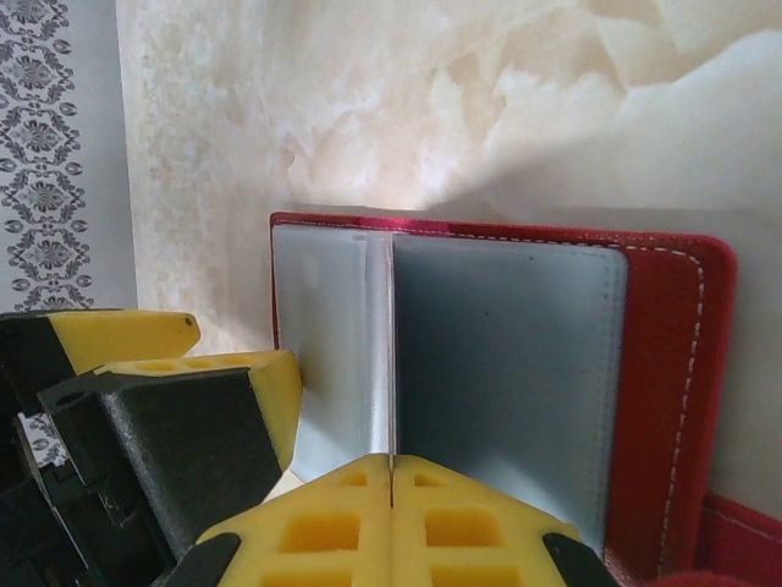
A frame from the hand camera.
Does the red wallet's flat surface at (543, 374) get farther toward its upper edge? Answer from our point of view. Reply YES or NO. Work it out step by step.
Normal (right, down, forward): [-0.75, 0.12, -0.65]
Result: NO
